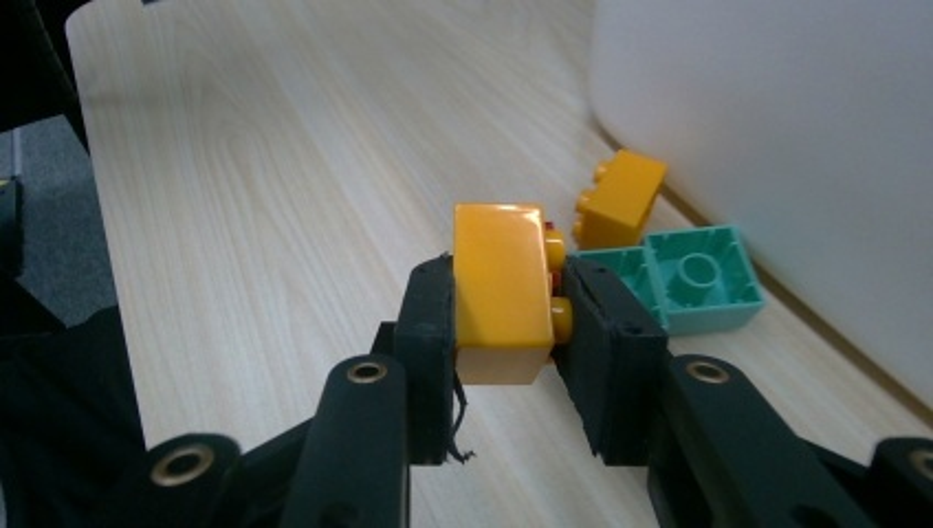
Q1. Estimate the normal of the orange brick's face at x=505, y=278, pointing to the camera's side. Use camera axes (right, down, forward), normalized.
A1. x=-0.02, y=-0.42, z=-0.91

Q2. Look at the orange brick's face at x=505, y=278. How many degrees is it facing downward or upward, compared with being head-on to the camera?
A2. 23° up.

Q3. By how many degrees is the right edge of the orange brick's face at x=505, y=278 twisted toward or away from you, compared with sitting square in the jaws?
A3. 2° toward.

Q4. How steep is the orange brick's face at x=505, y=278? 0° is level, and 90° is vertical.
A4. 8°.

